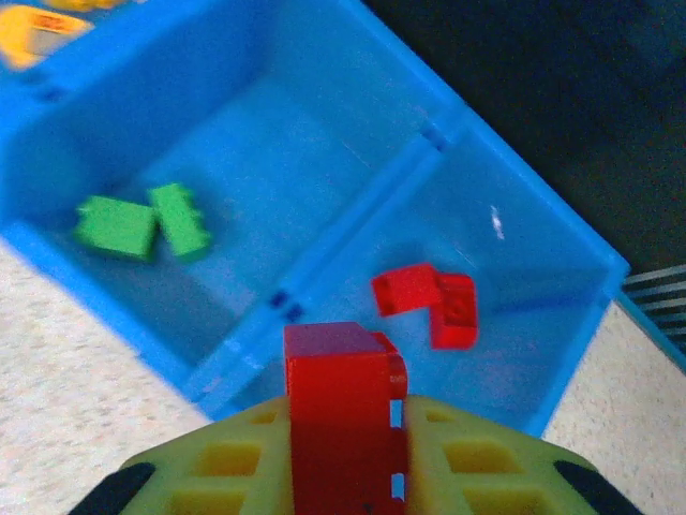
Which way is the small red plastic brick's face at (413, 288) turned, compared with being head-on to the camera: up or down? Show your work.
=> Normal (right, down, forward): x=0.25, y=-0.26, z=-0.93
Result: Up.
